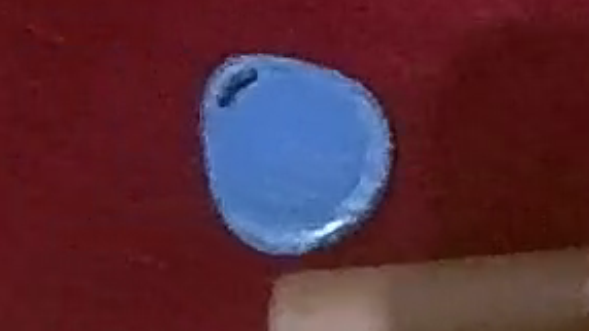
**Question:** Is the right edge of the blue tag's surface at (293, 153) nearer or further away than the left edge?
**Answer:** Nearer

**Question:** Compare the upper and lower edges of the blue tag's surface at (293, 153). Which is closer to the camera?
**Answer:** Lower

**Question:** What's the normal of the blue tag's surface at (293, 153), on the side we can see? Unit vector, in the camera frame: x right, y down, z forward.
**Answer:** [-0.35, -0.38, -0.86]

